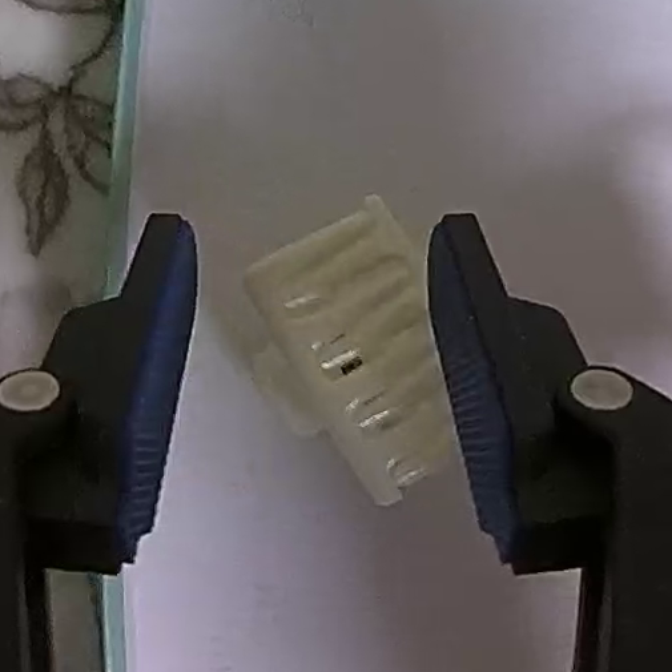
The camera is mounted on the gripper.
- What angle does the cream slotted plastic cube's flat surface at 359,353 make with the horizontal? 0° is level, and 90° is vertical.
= 1 degree.
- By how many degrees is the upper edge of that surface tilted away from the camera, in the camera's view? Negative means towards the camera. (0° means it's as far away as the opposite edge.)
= 4
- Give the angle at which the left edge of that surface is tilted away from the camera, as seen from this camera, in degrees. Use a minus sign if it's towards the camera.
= -14
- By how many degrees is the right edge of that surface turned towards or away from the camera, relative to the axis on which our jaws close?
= Away from the camera by 9 degrees.
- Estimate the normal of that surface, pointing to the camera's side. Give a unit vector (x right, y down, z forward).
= x=0.21, y=-0.09, z=-0.97
